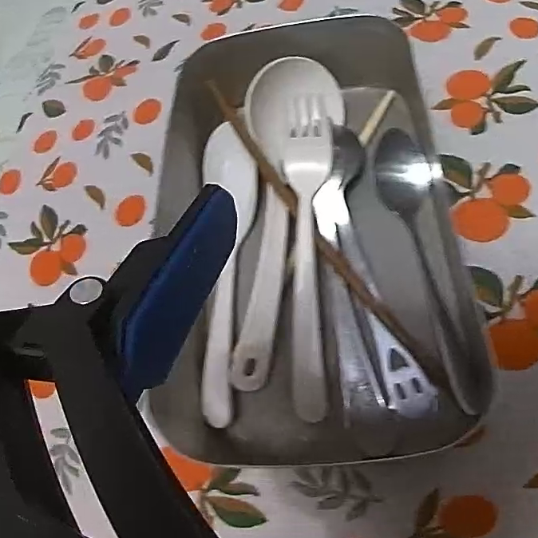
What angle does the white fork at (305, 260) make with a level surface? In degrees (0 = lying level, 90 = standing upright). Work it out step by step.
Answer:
Ends: lower (310, 422); upper (310, 95)
Axis, upper to lower (right, down, forward): [-0.05, 0.98, -0.18]
Up: [-0.29, -0.37, -0.88]
Result: 11 degrees
